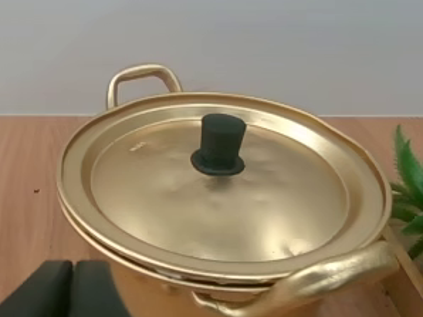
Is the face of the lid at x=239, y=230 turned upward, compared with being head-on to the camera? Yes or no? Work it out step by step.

Normal (right, down, forward): (0.11, -0.84, -0.53)
Result: Yes

